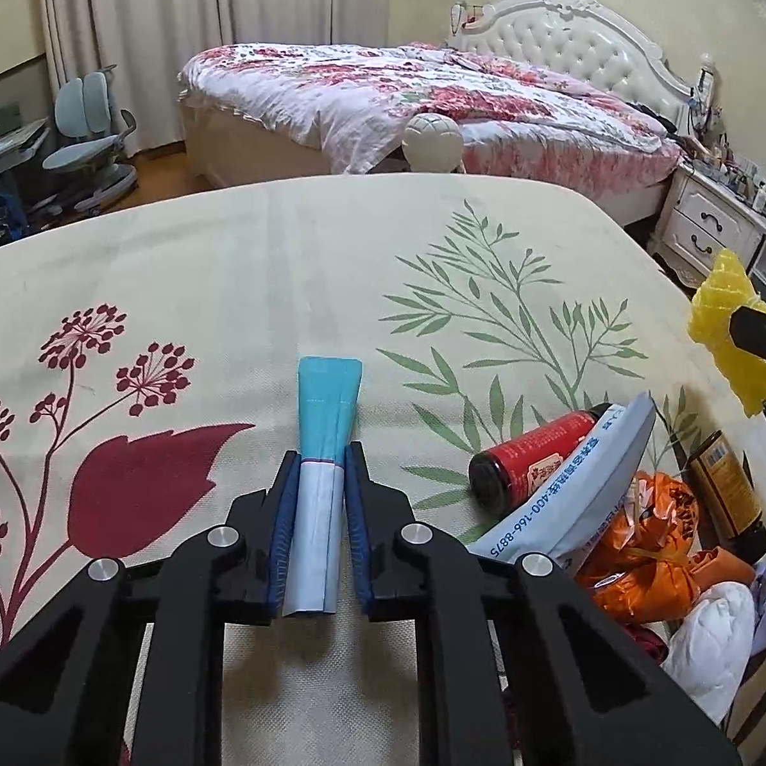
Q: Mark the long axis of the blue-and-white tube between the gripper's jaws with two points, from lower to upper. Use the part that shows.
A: column 307, row 617 and column 333, row 358
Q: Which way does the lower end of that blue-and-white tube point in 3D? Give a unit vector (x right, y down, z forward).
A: x=0.01, y=0.77, z=-0.64
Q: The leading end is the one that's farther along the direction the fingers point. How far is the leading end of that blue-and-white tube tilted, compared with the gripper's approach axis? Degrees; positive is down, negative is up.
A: -33
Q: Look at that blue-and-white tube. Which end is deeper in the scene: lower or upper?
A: Upper
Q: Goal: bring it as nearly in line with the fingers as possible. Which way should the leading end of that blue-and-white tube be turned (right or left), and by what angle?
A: Turn it left by 6 degrees
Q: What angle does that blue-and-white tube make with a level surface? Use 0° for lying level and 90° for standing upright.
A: 1 degree
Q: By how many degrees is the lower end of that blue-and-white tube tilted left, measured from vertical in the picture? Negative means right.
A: 6
